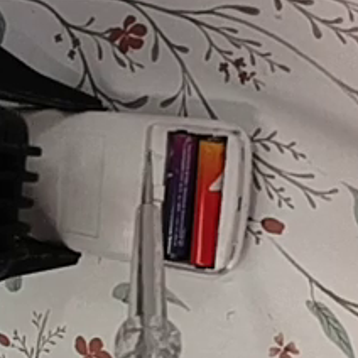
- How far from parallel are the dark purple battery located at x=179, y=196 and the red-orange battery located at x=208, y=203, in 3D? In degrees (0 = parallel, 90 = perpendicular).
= 2 degrees
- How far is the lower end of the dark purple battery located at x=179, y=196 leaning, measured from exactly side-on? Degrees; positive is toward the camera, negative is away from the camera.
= -6
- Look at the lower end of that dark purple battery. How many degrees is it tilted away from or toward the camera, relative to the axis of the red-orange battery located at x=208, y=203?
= 0 degrees
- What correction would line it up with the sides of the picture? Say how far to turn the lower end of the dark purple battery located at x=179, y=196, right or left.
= Turn it 2 degrees right
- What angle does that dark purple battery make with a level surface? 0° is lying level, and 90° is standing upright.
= 3 degrees
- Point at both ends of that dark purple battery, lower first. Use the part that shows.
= x=177, y=261 and x=181, y=132
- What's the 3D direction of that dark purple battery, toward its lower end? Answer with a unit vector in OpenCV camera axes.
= [-0.03, 1.00, 0.07]
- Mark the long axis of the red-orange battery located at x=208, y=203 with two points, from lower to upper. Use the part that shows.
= x=203, y=268 and x=213, y=138
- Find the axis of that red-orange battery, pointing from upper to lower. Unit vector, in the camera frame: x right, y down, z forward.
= [-0.07, 0.99, 0.07]
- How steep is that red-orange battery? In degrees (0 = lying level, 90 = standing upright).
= 2 degrees
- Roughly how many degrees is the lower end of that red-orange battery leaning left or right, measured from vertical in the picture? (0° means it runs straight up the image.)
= 5 degrees left
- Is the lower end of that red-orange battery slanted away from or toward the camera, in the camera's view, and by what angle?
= 6 degrees away
